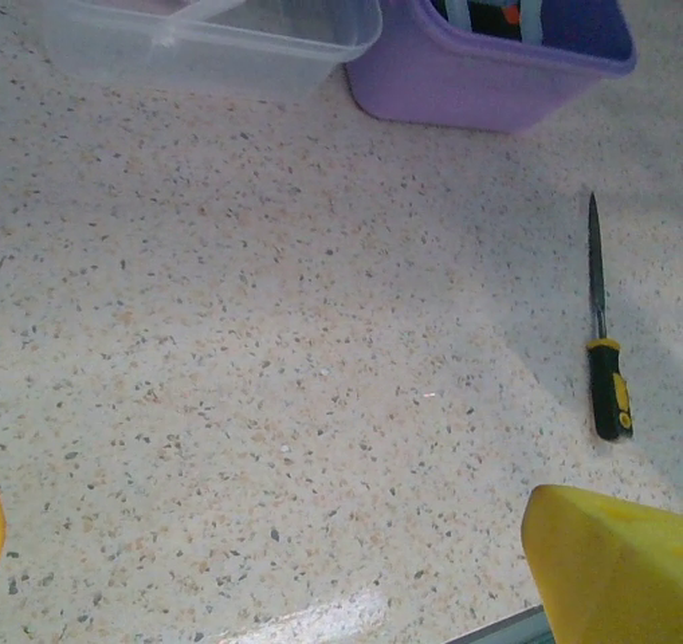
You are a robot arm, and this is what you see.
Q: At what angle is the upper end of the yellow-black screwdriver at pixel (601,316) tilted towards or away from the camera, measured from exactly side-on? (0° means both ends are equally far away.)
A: Away by 32°
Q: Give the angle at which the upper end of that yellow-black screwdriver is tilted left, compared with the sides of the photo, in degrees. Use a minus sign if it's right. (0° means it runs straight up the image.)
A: 5
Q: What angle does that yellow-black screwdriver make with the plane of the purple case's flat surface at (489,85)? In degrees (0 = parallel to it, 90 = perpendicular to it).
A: 62°
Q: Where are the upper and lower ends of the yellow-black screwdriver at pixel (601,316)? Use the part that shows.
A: (589,194) and (612,440)
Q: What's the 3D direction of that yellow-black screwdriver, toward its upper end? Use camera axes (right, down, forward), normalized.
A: [0.14, -0.86, 0.48]
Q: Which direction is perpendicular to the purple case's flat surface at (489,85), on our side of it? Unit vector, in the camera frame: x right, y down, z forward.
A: [0.15, 0.98, -0.13]
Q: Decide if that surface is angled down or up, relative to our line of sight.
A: Down
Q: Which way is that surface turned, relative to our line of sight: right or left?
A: Right
